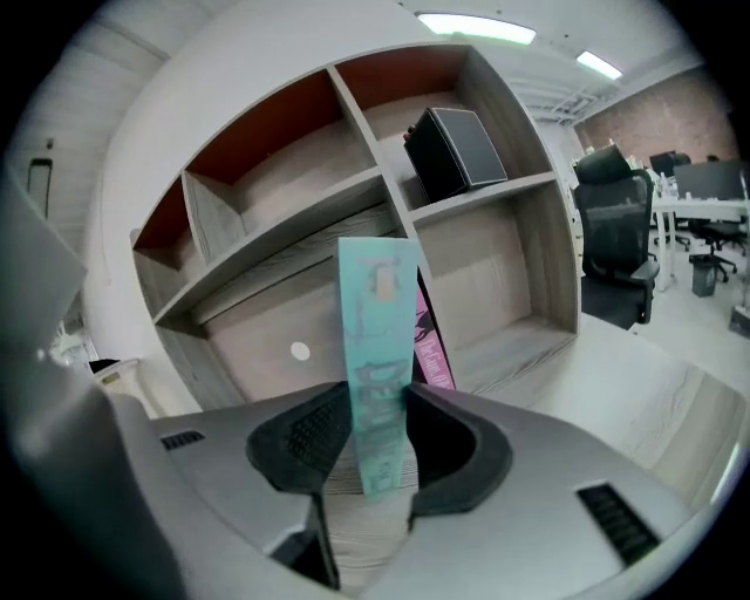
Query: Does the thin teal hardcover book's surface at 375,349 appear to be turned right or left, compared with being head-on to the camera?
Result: right
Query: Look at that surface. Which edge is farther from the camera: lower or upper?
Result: the lower edge
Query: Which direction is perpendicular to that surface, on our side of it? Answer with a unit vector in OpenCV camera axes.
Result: x=0.15, y=0.22, z=-0.96
